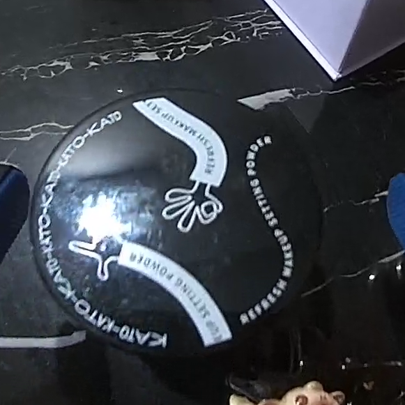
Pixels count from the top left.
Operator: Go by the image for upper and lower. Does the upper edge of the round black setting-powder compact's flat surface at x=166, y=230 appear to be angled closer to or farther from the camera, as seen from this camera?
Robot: farther
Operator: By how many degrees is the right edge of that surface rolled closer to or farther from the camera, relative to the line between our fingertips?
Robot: 0°
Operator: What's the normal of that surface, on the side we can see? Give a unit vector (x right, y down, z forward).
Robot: (0.00, -0.33, -0.95)
